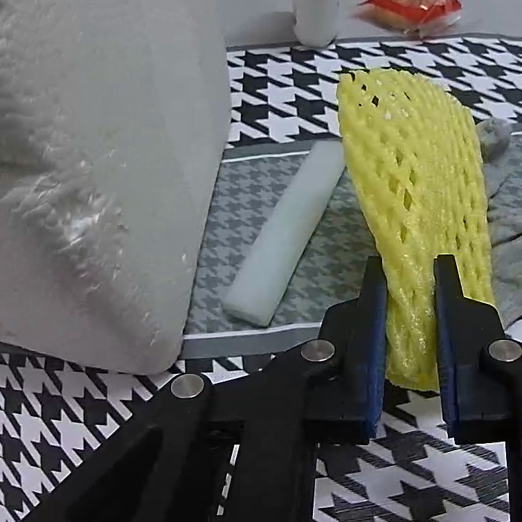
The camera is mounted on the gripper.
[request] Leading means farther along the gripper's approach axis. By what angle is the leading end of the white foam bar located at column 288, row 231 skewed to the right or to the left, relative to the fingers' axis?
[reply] 16° right
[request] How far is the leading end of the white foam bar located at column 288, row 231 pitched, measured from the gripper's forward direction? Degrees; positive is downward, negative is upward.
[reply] -25
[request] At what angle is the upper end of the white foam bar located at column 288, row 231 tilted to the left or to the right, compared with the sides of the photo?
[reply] 29° right
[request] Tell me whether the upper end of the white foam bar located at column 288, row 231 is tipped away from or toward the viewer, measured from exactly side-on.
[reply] Away
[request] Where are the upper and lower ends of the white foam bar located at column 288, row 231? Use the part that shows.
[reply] column 339, row 142 and column 239, row 320
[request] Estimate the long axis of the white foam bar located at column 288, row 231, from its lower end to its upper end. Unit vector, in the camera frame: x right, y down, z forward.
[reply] [0.45, -0.77, 0.44]
